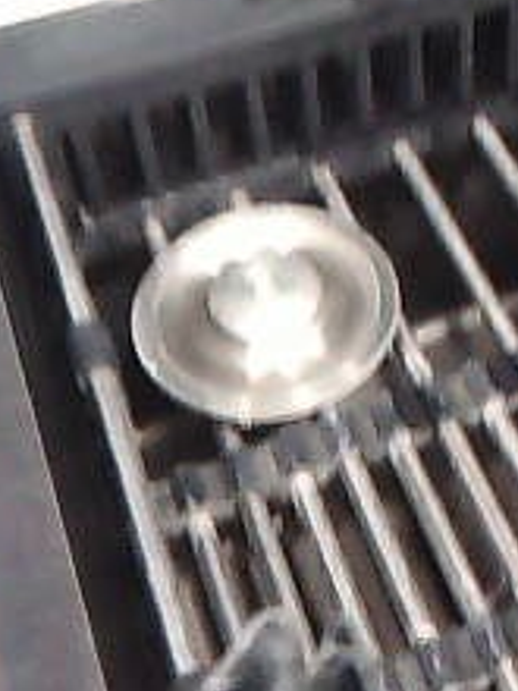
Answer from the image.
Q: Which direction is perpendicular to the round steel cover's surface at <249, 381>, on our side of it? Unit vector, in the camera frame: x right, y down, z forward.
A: (-0.10, -0.58, -0.81)
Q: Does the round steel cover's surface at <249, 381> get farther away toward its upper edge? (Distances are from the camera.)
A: Yep
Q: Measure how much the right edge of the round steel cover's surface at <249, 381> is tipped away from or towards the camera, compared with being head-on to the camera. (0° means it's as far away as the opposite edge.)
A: 7° towards the camera
